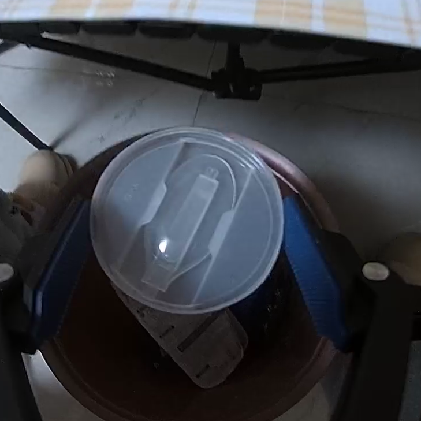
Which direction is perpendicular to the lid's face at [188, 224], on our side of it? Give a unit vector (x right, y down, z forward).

x=0.09, y=-0.25, z=-0.96

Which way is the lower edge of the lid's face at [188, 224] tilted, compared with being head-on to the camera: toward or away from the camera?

Toward

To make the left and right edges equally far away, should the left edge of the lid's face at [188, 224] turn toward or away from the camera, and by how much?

Turn it 2 degrees away from the camera

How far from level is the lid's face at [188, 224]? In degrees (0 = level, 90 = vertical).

13 degrees

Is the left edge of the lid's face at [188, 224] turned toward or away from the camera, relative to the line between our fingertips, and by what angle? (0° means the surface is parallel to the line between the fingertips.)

2 degrees toward

